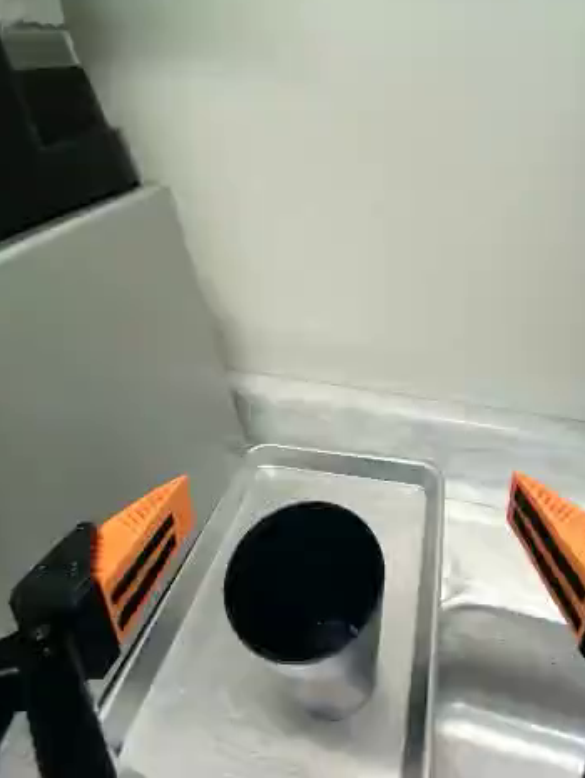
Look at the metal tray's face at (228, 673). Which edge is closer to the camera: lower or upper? The lower edge
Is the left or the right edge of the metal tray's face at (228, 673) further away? The left edge
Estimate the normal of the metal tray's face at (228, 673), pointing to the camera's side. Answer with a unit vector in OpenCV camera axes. x=-0.14, y=-0.78, z=-0.61
